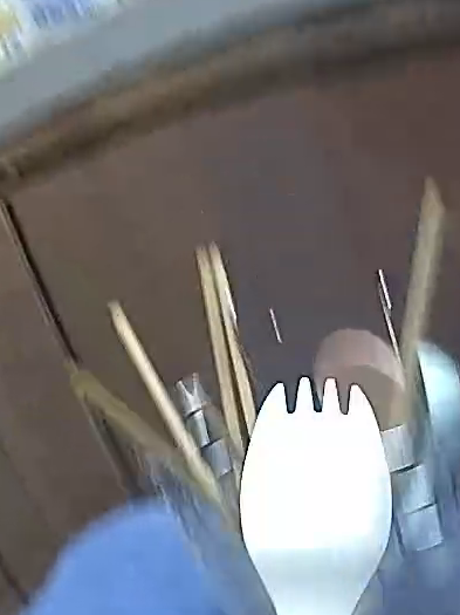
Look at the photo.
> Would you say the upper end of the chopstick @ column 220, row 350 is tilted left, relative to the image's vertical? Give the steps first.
Ends: upper column 202, row 246; lower column 239, row 455
Result: yes
